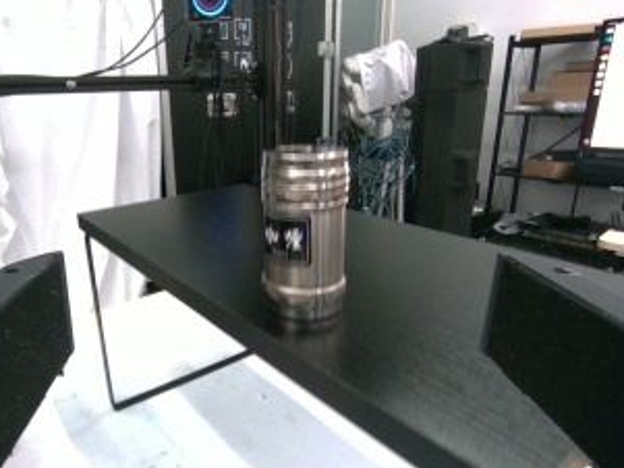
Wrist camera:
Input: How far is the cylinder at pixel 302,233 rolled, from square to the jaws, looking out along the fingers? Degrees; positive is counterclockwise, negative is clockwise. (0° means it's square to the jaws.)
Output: 3
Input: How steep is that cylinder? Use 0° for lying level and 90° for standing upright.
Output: 88 degrees.
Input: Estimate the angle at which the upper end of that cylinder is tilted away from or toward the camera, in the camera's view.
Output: 17 degrees toward.
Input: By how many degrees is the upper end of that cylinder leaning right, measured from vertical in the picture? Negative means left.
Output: 0
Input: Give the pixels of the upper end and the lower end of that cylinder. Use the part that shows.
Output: 303,145 and 301,320
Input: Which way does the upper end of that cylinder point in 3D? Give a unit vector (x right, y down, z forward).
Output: x=0.01, y=-0.96, z=-0.28
